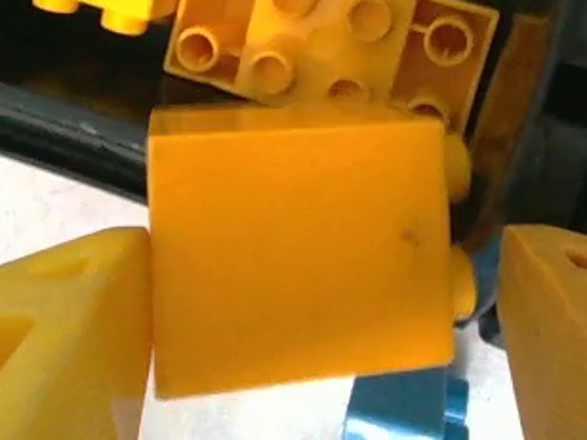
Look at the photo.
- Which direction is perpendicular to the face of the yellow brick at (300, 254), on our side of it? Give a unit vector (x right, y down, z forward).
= (0.05, 0.27, -0.96)
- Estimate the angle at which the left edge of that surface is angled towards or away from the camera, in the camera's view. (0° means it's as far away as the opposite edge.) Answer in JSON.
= {"direction": "towards", "degrees": 4}
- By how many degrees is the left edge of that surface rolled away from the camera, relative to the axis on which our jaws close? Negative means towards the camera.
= -5
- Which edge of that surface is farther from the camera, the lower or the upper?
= the lower edge
